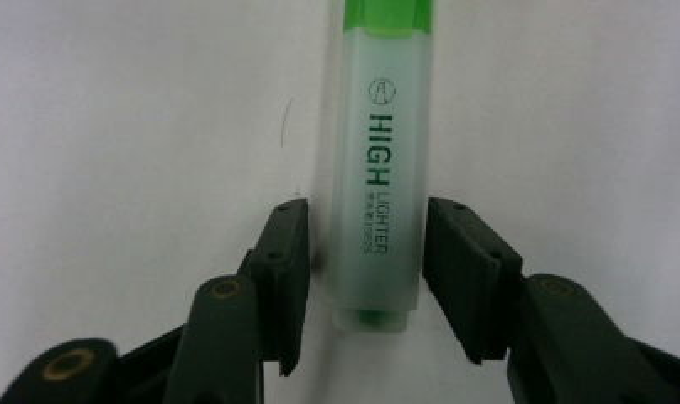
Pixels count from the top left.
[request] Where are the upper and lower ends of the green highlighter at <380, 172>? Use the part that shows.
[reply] <393, 0> and <367, 331>
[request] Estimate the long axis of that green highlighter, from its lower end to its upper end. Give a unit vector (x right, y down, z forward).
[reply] [0.08, -1.00, 0.00]
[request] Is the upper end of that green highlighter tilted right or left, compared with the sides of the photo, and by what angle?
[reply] right by 4°
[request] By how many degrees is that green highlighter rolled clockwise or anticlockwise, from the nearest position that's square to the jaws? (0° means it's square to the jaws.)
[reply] clockwise by 4°
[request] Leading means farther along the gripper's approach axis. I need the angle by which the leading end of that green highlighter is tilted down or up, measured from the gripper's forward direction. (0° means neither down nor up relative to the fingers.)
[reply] up by 71°
